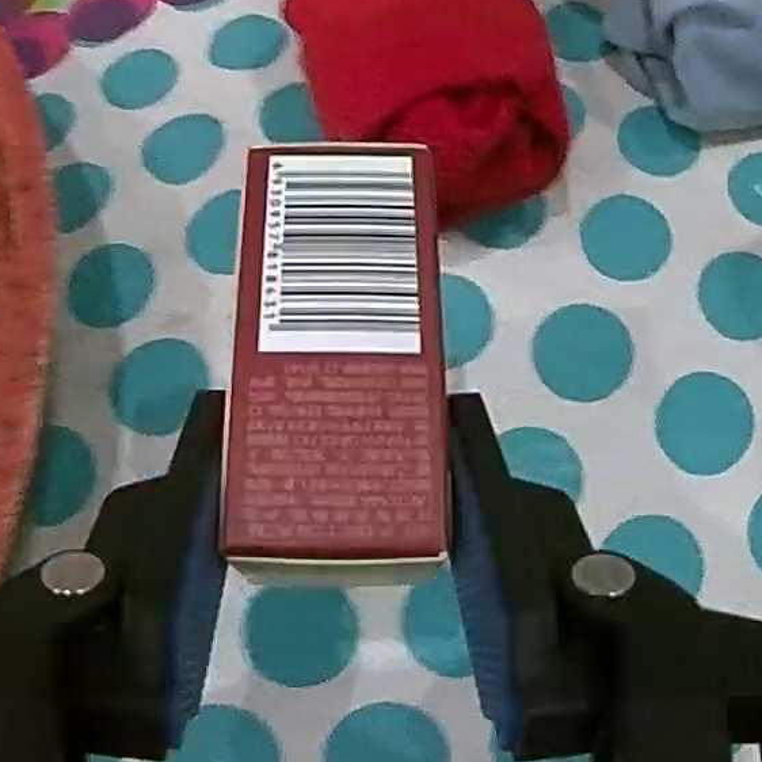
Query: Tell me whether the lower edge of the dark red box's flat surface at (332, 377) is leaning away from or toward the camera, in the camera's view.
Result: Toward
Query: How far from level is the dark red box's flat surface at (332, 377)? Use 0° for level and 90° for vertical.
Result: 7°
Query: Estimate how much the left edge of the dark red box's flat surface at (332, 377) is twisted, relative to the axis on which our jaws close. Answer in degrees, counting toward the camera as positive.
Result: -2
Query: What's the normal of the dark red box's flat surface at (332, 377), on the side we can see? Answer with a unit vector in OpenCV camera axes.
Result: [0.03, -0.28, -0.96]
